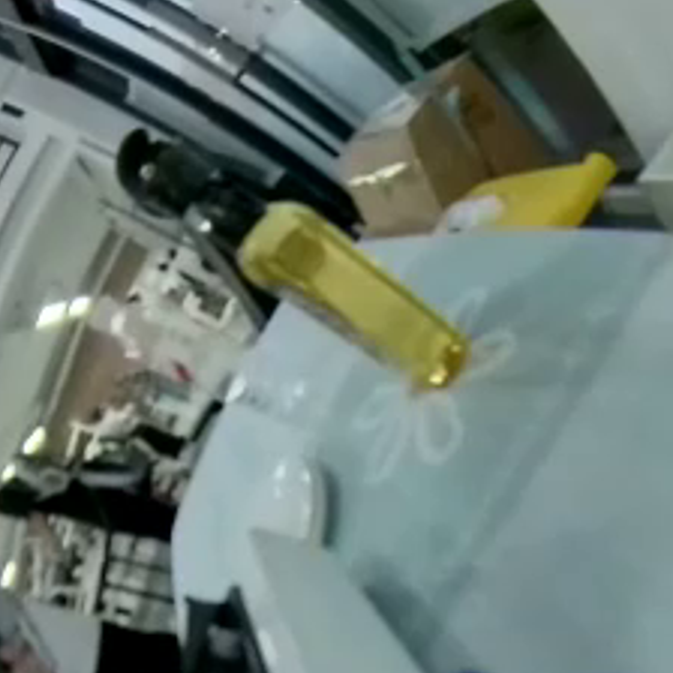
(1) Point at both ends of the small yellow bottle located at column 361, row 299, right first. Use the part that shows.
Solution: column 458, row 373 and column 254, row 225
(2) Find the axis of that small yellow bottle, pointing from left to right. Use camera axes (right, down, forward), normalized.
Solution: [0.80, 0.52, 0.28]
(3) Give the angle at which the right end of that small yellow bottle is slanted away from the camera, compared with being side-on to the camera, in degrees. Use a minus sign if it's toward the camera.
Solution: 17
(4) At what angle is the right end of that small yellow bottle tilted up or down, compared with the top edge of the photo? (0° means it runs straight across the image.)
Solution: 36° down
